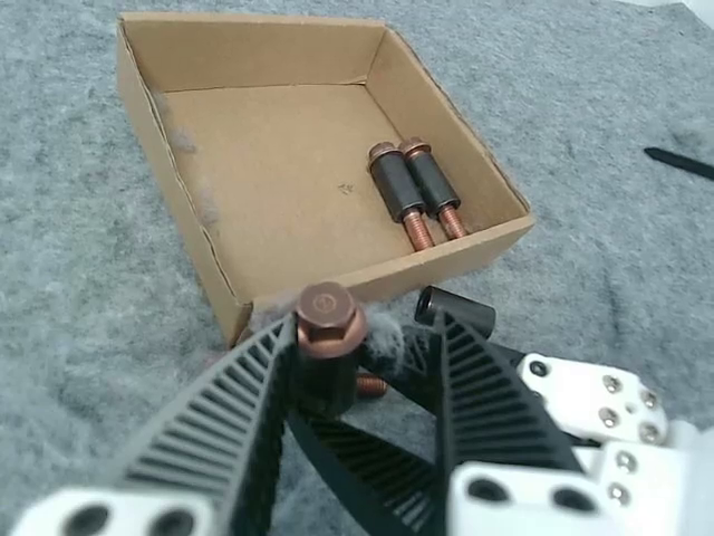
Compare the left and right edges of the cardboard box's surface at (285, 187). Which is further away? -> The right edge.
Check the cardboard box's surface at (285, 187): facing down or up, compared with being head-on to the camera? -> Up.
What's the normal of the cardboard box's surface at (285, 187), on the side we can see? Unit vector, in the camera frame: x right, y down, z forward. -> x=0.28, y=-0.55, z=-0.79
